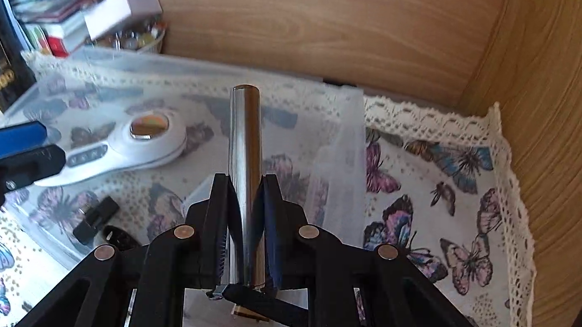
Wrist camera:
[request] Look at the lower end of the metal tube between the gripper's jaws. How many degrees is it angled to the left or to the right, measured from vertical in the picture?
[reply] 2° right.
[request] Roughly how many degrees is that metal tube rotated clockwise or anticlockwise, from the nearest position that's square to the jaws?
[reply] 2° anticlockwise.
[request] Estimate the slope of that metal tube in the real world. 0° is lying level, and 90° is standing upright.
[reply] 20°.
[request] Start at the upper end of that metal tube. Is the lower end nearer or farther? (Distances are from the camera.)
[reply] Nearer.
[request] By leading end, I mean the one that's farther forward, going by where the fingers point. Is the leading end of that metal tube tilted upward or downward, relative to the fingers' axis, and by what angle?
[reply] 50° up.
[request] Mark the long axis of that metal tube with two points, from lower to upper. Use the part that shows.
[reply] (250,288) and (243,84)
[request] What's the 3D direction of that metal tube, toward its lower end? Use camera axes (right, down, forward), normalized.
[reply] x=0.09, y=0.96, z=-0.26
